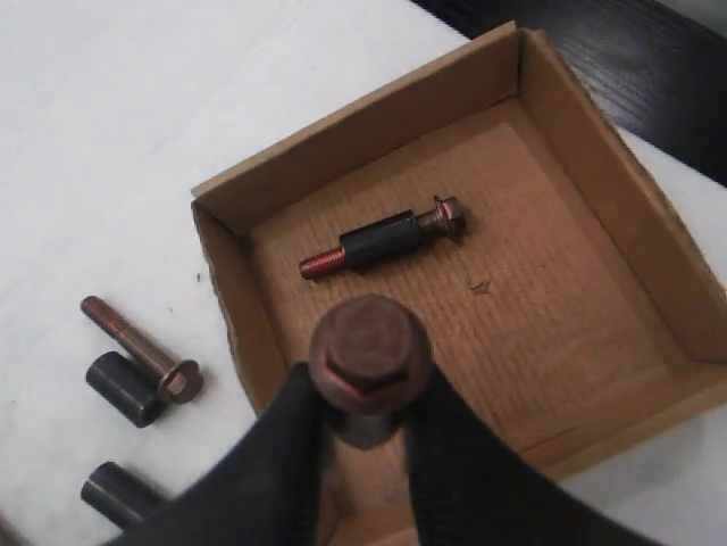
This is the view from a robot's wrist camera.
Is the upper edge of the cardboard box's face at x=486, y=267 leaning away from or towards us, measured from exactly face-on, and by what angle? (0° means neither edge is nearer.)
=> away by 15°
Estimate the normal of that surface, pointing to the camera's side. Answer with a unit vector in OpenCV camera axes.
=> (-0.18, -0.24, -0.95)
